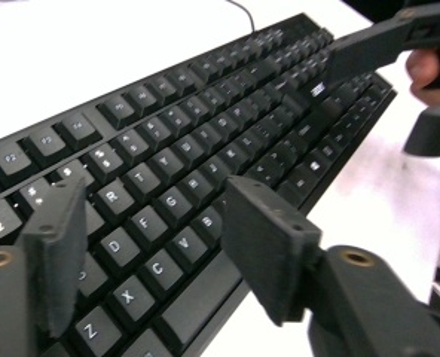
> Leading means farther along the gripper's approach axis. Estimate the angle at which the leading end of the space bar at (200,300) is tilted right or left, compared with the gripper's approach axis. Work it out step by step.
Ends: upper (233,261); lower (166,340)
Axis, lower to upper (right, down, forward): (0.51, -0.46, 0.73)
Fingers: (-0.26, -0.30, 0.92)
Result: Right by 45 deg.
